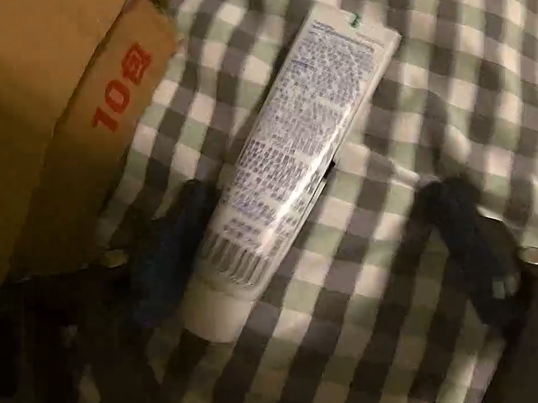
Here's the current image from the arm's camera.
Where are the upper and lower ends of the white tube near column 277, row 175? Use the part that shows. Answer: column 356, row 11 and column 200, row 337
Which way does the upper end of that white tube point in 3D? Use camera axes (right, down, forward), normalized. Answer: [0.43, -0.90, 0.02]
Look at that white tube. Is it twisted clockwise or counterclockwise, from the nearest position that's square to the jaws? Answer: CW
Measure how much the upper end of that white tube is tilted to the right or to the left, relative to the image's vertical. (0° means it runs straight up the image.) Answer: right by 26 degrees
